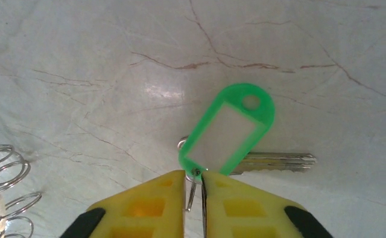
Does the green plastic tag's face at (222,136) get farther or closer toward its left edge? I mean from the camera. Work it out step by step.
Normal (right, down, forward): x=-0.29, y=0.46, z=-0.84
Result: Farther
